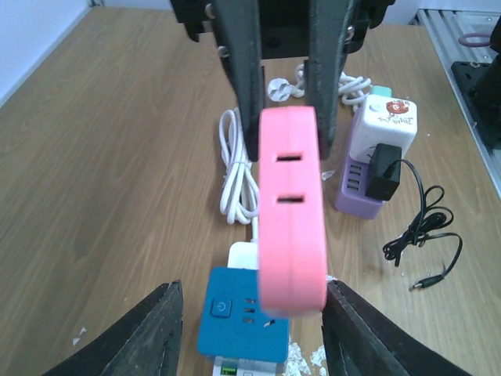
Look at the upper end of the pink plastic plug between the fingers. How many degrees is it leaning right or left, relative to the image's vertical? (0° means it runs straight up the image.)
left by 1 degree
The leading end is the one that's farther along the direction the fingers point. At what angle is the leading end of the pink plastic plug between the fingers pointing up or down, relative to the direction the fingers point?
up by 40 degrees
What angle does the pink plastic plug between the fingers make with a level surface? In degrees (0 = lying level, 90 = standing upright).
11 degrees
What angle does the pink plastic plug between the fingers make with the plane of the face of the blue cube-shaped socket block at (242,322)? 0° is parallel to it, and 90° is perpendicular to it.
12 degrees
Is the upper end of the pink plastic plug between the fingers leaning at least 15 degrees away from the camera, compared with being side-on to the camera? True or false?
true
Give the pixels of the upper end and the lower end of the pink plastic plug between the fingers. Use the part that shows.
(289,106) and (294,316)
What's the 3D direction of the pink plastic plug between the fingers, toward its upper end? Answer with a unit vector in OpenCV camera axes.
x=0.04, y=-0.91, z=0.42
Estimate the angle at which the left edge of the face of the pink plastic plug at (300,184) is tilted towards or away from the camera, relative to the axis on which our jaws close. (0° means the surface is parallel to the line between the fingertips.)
away from the camera by 9 degrees
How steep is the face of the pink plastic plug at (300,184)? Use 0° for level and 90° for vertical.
14 degrees
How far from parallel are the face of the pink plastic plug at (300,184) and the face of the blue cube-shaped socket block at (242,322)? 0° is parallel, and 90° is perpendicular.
11 degrees
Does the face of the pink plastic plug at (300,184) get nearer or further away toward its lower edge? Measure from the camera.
nearer
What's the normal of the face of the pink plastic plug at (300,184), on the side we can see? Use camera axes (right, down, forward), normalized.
x=-0.16, y=-0.44, z=-0.88
